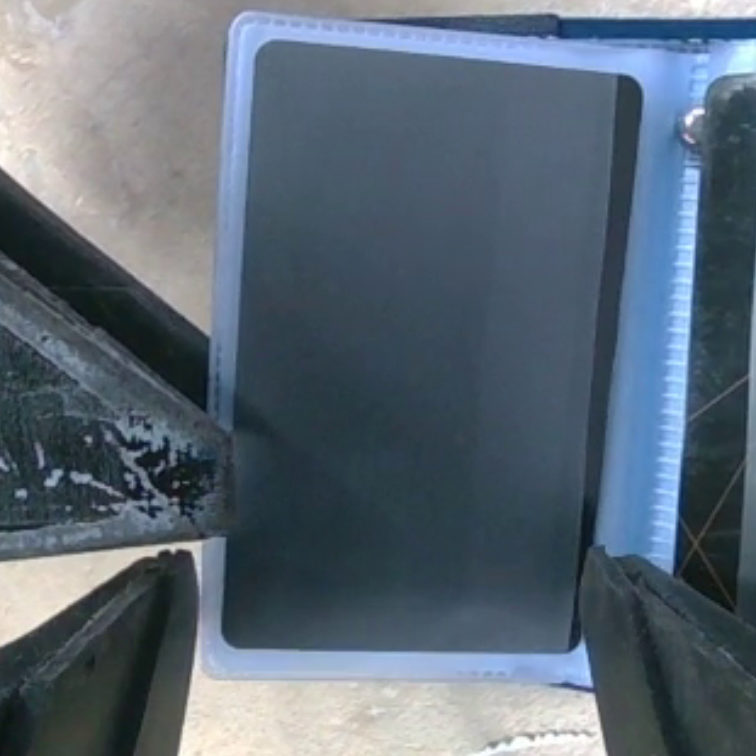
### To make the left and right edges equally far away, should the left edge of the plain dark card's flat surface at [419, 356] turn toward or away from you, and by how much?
Turn it 3 degrees away from me

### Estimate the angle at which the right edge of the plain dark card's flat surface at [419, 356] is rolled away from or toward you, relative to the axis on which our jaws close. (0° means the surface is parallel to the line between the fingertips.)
2 degrees away

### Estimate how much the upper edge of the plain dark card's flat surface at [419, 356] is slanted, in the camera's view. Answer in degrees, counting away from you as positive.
-8

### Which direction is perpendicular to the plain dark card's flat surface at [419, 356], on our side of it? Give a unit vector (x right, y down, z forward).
[0.01, 0.16, -0.99]

